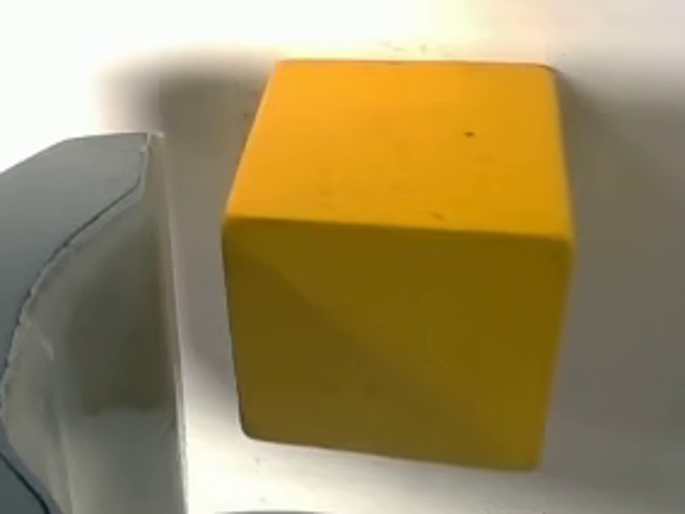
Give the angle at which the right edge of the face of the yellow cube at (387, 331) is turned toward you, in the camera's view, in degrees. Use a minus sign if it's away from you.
6

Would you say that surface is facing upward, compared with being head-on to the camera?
no

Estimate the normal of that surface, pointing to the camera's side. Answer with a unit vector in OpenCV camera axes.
x=-0.13, y=0.51, z=-0.85

